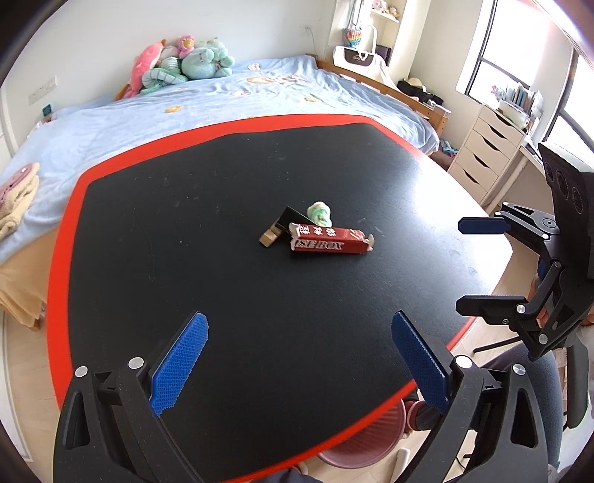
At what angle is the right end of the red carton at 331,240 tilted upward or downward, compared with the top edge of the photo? down by 4 degrees
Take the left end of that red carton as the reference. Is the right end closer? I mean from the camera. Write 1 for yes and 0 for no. 0
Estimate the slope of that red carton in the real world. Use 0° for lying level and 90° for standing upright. 7 degrees
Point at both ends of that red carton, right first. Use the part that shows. 373,243 and 288,237
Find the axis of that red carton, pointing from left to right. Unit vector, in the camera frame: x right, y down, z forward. x=0.96, y=0.06, z=0.26
